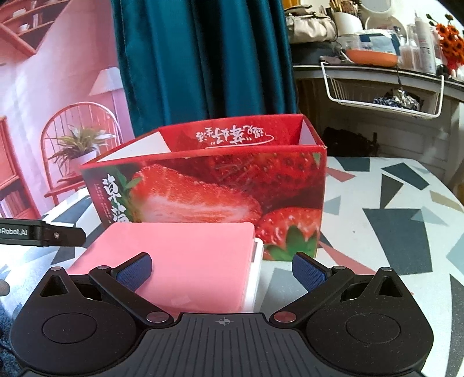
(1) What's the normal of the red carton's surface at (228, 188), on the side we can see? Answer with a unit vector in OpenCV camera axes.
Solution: [-0.24, 0.44, -0.87]
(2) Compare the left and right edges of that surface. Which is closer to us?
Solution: Right.
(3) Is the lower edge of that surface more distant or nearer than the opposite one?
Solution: More distant.
